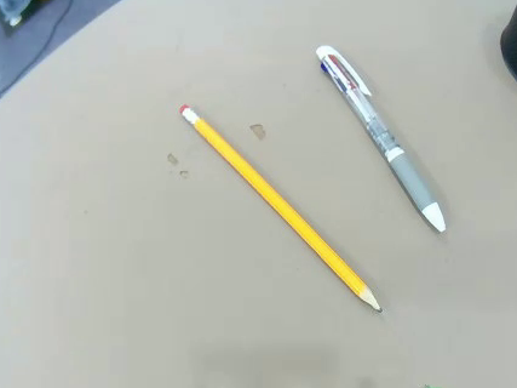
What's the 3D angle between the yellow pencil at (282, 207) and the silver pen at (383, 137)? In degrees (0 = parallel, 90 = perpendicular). 16 degrees
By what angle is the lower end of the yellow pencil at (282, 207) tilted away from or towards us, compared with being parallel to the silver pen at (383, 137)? Away from us by 1 degree
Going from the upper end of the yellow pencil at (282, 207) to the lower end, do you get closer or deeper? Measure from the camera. Closer
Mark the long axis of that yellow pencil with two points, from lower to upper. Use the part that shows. (381, 310) and (181, 107)
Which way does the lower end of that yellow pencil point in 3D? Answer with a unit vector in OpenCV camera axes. x=0.64, y=0.66, z=-0.38
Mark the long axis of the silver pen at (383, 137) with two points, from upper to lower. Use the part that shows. (321, 46) and (440, 232)
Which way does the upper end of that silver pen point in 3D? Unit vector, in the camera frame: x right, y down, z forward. x=-0.41, y=-0.82, z=0.39
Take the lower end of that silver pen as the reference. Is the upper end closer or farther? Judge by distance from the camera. Farther
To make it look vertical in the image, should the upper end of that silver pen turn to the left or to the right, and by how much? Turn it to the right by 33 degrees
